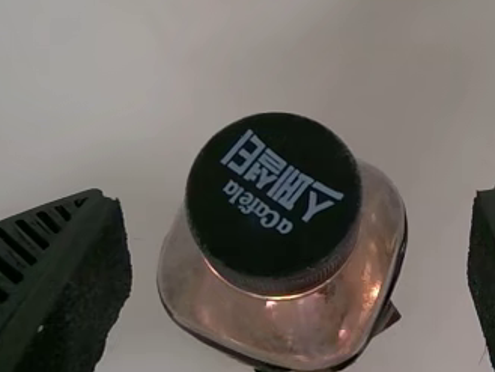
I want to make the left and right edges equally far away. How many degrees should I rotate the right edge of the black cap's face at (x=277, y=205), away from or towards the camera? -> Turn it 3° away from the camera
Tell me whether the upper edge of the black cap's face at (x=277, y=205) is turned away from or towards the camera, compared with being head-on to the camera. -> Away
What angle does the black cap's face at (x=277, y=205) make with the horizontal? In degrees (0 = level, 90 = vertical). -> 1°
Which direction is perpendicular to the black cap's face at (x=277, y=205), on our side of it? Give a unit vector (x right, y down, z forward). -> [-0.10, -0.33, -0.94]
